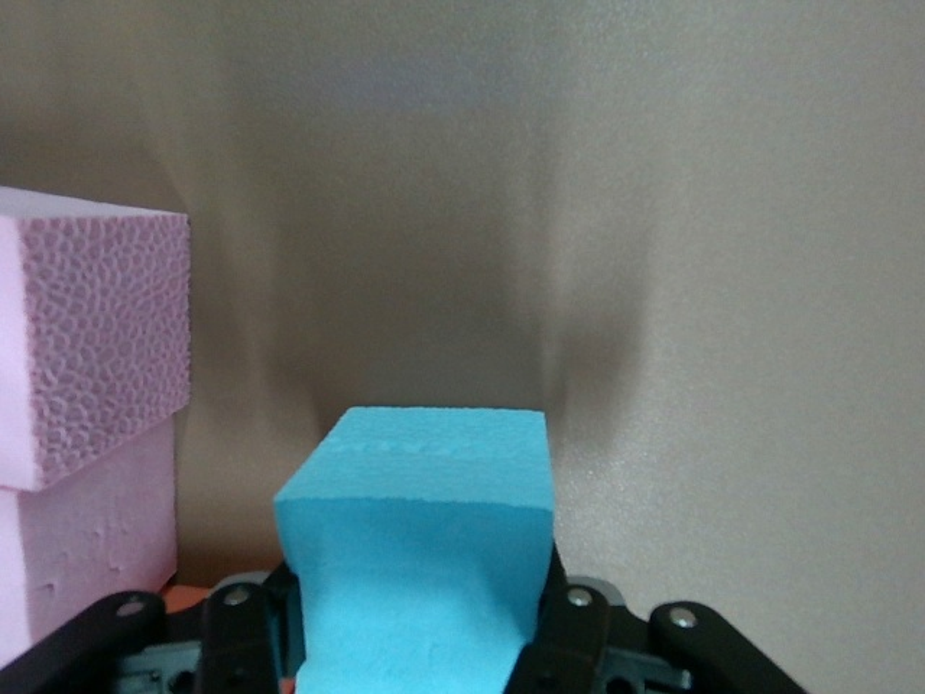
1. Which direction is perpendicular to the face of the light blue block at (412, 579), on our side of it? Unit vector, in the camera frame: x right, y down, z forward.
(-0.08, 0.25, -0.97)
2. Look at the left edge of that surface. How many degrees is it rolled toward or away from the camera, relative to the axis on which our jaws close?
away by 4°
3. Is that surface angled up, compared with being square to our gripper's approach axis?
no
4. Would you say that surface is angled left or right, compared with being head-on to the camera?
left
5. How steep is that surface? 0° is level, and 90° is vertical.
2°
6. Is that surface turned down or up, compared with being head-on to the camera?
down
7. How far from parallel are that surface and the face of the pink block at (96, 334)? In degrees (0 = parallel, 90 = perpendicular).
88°
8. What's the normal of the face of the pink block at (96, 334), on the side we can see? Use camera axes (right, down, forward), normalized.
(0.99, 0.14, -0.08)
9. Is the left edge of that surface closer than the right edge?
yes
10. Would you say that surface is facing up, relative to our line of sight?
no
